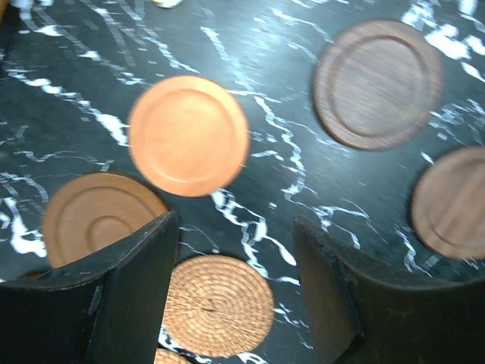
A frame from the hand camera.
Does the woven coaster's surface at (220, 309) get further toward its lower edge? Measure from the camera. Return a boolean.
true

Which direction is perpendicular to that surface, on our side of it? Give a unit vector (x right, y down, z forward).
x=-0.01, y=0.20, z=-0.98

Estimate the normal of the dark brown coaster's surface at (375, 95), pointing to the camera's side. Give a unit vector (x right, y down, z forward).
x=-0.02, y=0.18, z=-0.98

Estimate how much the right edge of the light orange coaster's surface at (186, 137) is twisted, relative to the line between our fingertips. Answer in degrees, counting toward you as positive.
1

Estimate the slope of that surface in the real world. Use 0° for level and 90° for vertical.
1 deg

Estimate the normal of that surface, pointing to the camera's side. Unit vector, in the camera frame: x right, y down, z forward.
x=-0.01, y=0.20, z=-0.98

